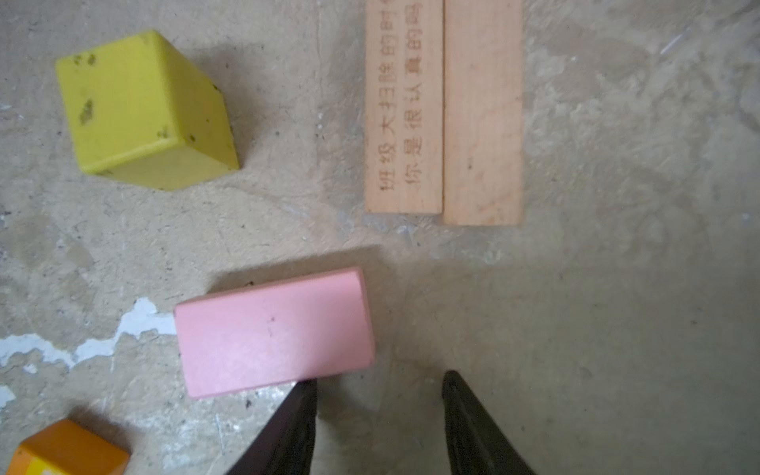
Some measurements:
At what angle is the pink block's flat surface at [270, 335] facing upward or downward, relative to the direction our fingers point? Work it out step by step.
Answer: Normal (right, down, forward): x=-0.01, y=0.02, z=-1.00
Fingers: x=-0.01, y=-0.45, z=0.89
Result: 26 degrees up
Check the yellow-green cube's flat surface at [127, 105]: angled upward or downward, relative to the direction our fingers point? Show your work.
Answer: Normal (right, down, forward): x=-0.02, y=0.01, z=-1.00
Fingers: x=-0.01, y=-0.45, z=0.89
Result: up
